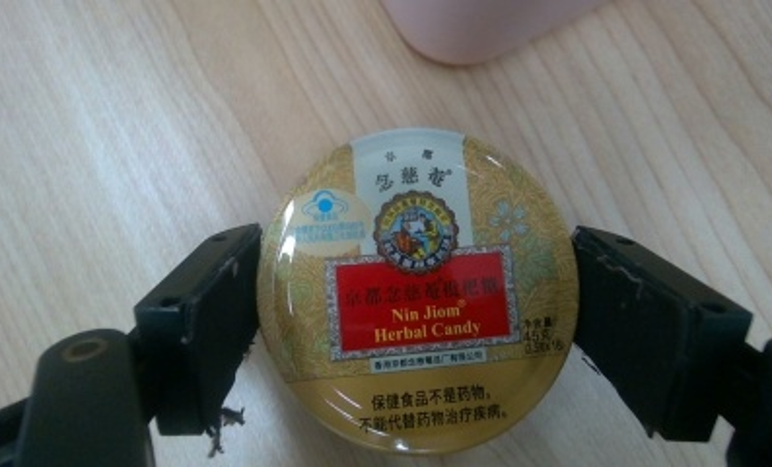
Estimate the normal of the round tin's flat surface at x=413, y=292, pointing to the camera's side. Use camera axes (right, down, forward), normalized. [0.07, -0.06, -1.00]
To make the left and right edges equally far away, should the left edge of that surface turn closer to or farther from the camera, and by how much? Turn it farther from the camera by 8°
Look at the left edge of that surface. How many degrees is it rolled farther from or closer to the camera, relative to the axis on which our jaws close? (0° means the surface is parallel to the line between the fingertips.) Closer by 1°
